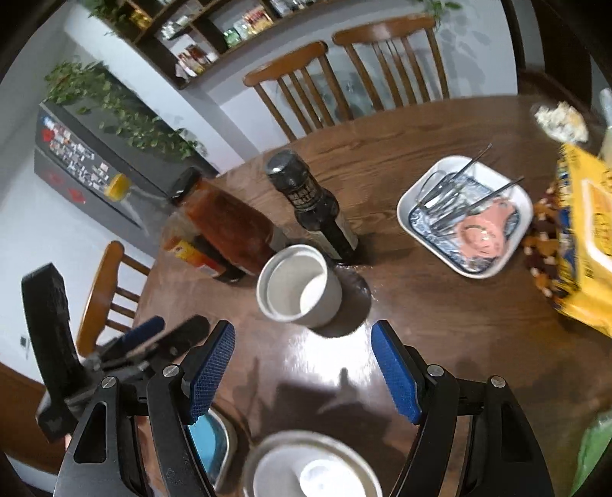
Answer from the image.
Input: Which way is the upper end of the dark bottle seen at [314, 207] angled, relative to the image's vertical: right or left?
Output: left
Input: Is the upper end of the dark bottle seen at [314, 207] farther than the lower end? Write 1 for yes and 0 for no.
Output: 0
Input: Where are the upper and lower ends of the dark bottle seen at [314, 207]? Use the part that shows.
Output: [275, 154] and [351, 261]
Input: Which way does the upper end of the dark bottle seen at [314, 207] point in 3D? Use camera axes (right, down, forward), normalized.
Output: [-0.49, -0.54, -0.68]
